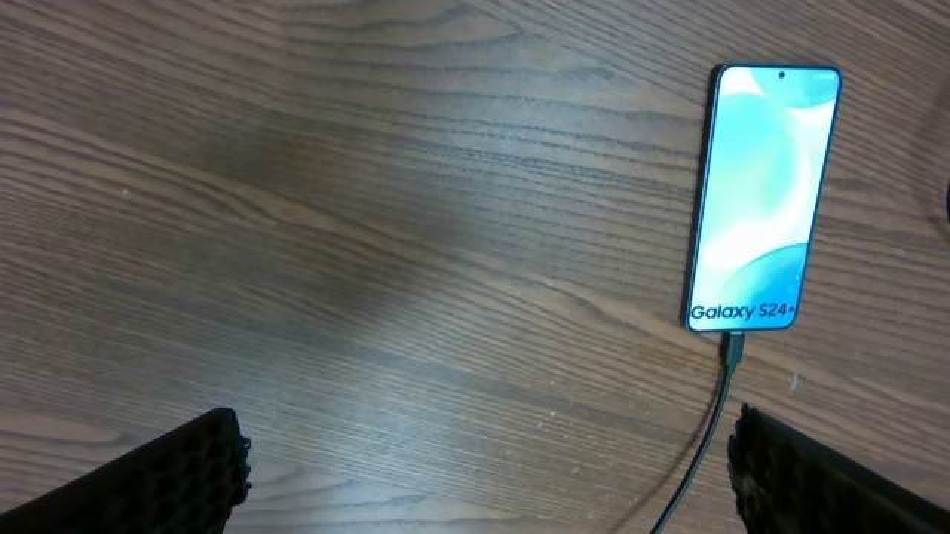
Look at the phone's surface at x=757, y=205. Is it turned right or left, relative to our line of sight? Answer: right
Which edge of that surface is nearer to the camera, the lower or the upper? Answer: upper
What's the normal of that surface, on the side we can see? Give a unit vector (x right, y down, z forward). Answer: x=0.09, y=0.25, z=-0.96
